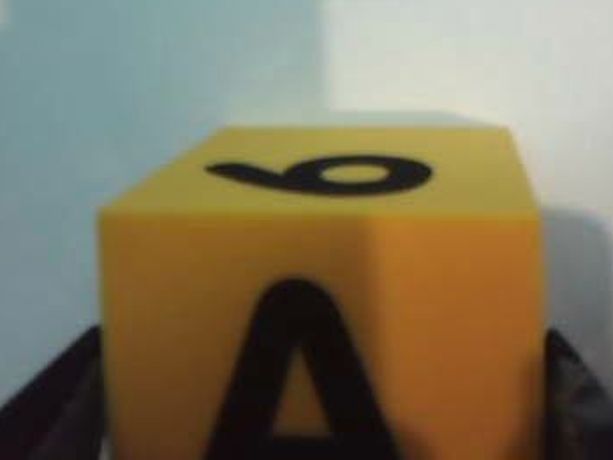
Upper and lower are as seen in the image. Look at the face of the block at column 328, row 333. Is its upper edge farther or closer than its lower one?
Closer
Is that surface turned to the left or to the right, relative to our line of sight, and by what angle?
Left by 7°
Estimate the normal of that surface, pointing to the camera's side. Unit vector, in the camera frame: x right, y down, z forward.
x=-0.14, y=0.30, z=-0.94
